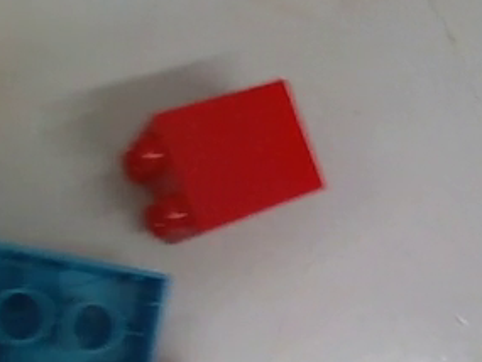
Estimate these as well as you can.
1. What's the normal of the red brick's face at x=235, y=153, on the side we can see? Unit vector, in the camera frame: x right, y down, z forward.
(0.30, -0.17, -0.94)
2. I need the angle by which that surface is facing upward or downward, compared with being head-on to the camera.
upward by 12 degrees
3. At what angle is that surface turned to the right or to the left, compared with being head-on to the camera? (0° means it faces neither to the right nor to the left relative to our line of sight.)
to the right by 18 degrees
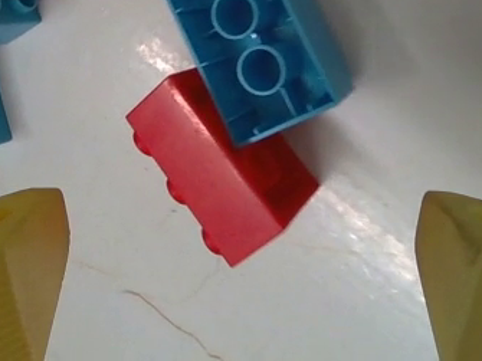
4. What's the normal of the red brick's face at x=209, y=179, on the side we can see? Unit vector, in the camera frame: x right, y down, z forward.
(-0.39, 0.30, -0.87)
